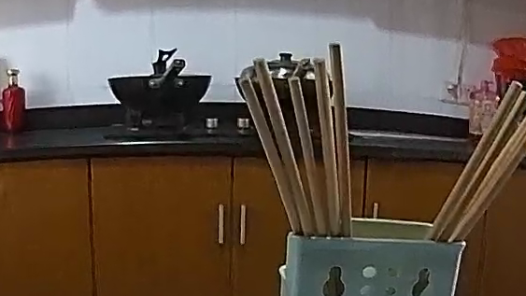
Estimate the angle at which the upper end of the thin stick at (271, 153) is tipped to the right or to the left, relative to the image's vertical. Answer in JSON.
{"direction": "left", "degrees": 19}
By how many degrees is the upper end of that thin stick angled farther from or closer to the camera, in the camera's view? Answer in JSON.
{"direction": "closer", "degrees": 26}
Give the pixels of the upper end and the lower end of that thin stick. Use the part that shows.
(243, 73) and (298, 234)
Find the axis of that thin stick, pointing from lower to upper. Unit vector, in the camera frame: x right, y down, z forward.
[-0.30, -0.86, -0.41]
